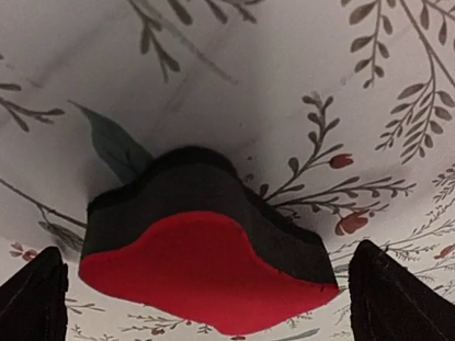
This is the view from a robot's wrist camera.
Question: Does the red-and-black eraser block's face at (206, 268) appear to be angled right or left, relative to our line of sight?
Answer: right

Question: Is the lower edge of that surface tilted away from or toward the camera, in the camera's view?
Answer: away from the camera

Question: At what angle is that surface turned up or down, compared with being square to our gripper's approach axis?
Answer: 5° down

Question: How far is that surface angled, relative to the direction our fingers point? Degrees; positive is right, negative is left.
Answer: 7

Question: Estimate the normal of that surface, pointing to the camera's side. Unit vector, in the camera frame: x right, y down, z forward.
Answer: x=0.18, y=0.69, z=-0.70

